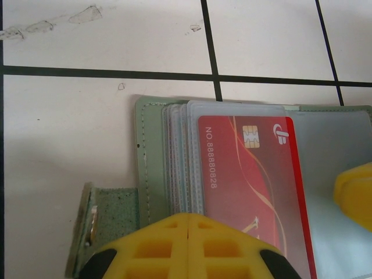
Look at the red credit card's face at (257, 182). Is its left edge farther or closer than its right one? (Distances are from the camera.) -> closer
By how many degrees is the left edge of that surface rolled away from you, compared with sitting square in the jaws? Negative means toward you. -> -19
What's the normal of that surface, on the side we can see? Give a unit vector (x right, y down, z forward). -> x=0.32, y=-0.18, z=-0.93
